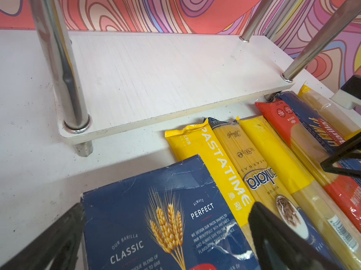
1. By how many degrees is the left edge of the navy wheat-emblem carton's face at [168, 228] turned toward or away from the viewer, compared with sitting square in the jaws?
toward the viewer by 12 degrees
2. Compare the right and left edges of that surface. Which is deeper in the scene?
the right edge
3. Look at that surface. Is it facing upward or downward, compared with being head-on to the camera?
upward
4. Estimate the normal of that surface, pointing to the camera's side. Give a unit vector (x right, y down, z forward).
x=0.28, y=-0.58, z=-0.77
